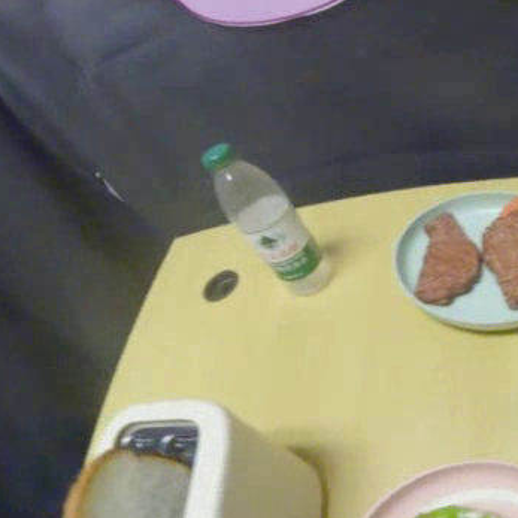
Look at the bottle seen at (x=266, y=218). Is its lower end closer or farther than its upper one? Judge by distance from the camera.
farther

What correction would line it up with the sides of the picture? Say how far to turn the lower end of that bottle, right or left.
turn it left by 39°

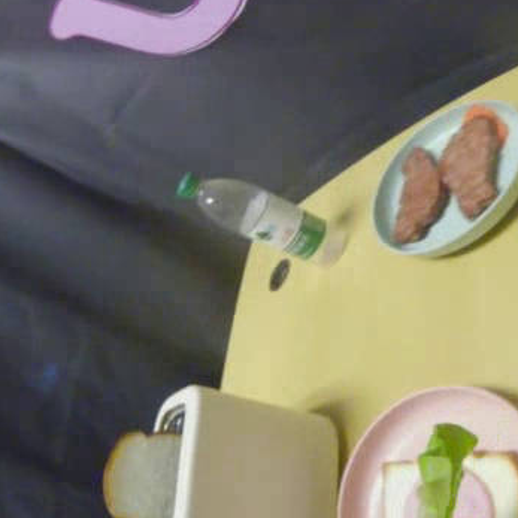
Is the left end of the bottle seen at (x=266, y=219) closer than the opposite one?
yes

